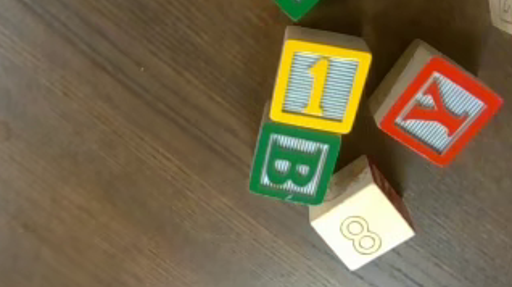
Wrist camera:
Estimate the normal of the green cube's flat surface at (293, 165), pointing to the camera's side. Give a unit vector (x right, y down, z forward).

[-0.07, 0.34, -0.94]

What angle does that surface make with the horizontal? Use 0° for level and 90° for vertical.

1°

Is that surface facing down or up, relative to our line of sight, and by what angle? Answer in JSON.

{"direction": "down", "degrees": 22}

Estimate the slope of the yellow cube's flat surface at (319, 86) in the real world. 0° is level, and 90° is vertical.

1°

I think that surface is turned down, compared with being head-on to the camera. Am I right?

yep

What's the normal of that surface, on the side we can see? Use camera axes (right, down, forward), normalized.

[-0.06, 0.34, -0.94]

